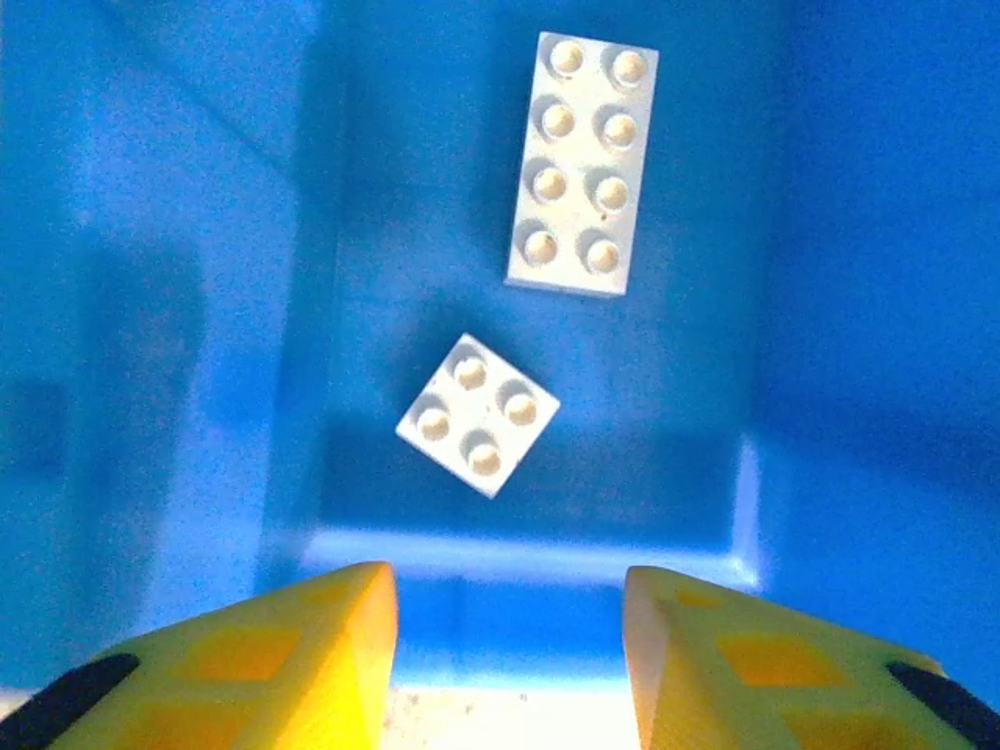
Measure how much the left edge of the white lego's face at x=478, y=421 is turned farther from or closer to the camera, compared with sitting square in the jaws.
4° closer.
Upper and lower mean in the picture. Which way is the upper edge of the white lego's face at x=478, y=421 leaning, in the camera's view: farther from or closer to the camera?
Closer.
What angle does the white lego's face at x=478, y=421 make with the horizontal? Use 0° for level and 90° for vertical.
1°.
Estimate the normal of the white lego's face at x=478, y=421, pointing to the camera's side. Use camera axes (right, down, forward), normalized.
(0.05, 0.08, -1.00)
